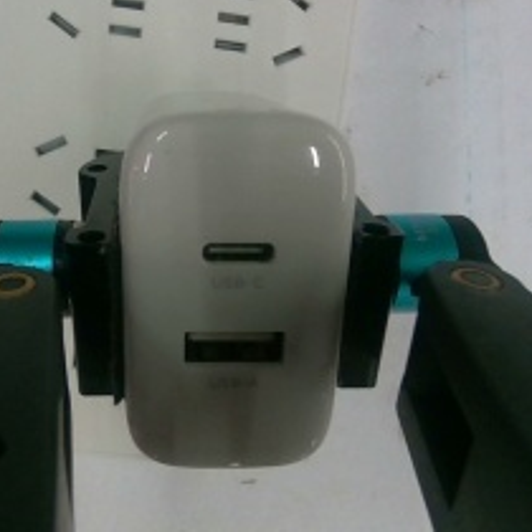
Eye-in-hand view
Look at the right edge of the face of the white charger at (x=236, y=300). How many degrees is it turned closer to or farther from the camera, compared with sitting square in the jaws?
closer by 1 degree
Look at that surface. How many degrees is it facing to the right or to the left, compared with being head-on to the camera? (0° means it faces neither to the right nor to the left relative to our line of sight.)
right by 7 degrees
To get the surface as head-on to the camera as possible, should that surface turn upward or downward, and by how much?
turn it up by 22 degrees
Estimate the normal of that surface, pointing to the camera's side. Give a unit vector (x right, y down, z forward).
x=0.16, y=0.31, z=-0.94
